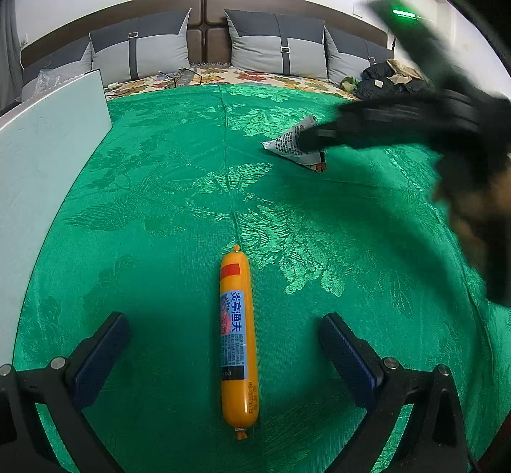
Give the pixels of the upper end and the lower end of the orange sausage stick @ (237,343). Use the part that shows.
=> (234,245) and (238,440)
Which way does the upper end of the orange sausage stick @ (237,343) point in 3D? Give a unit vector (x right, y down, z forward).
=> [-0.09, -0.79, 0.61]
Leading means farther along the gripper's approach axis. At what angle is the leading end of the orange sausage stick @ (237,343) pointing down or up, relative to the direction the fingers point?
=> 40 degrees up
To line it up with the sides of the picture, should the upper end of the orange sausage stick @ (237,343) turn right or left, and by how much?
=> Turn it 1 degree right
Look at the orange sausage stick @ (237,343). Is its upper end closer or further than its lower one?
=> Further
